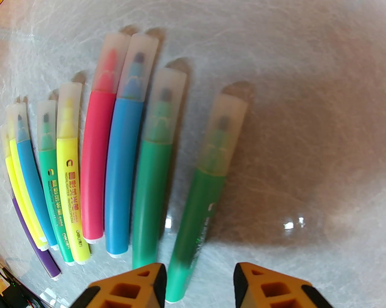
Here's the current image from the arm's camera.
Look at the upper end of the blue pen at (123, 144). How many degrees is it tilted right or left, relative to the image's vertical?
Right by 7°

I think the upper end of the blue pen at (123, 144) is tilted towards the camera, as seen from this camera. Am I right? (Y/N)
Y

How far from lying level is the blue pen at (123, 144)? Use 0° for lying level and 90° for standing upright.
3°

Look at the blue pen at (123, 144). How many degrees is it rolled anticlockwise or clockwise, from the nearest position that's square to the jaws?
Clockwise by 11°

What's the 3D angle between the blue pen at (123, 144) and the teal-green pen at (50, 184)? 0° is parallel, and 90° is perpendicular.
10°

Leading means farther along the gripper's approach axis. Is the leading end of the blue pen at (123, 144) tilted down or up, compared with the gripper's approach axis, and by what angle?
Up by 73°

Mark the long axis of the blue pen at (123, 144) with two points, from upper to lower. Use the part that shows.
(146, 34) and (118, 257)

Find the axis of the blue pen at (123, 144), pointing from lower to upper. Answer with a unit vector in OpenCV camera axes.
(0.17, -0.98, -0.13)

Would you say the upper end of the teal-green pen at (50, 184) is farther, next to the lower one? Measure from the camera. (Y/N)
N

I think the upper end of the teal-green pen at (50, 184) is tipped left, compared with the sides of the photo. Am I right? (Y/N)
Y

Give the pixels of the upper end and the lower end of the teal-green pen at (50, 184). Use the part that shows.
(47, 100) and (71, 265)

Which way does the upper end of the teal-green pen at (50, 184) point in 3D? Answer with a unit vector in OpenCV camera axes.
(-0.01, -1.00, -0.10)

